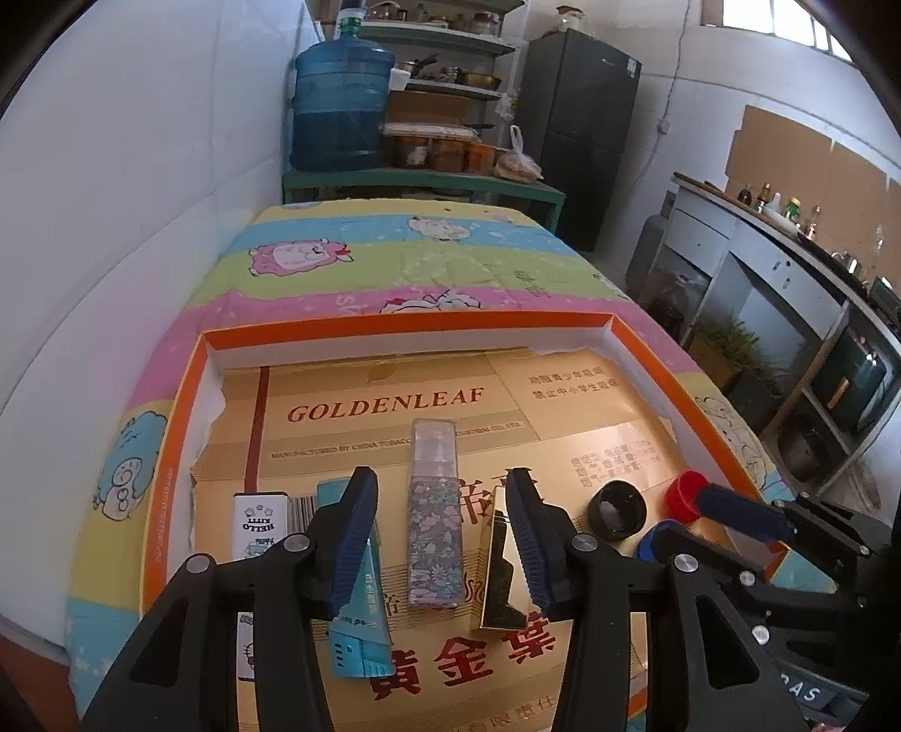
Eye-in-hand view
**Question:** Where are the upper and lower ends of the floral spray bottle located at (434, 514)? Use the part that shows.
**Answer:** (433, 419) and (436, 608)

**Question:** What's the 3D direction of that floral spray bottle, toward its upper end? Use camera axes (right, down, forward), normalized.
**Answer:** x=-0.04, y=-0.70, z=0.71

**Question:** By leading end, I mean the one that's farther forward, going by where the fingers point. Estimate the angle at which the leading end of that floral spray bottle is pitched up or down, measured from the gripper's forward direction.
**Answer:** up by 32°

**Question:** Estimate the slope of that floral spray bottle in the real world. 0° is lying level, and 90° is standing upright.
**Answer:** 6°

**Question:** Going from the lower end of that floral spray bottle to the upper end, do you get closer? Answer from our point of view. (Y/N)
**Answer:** N

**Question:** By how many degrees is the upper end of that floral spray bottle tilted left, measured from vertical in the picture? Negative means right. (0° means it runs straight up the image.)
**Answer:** 1

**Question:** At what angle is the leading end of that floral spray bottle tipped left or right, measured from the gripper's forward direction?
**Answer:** left by 2°

